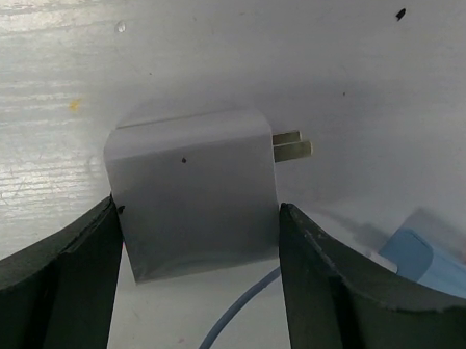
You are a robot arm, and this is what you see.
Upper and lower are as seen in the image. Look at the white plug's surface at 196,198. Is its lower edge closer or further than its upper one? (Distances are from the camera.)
further
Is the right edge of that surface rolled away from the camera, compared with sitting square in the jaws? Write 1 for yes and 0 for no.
1
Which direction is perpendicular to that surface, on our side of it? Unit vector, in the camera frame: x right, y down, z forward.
(0.16, 0.35, -0.92)
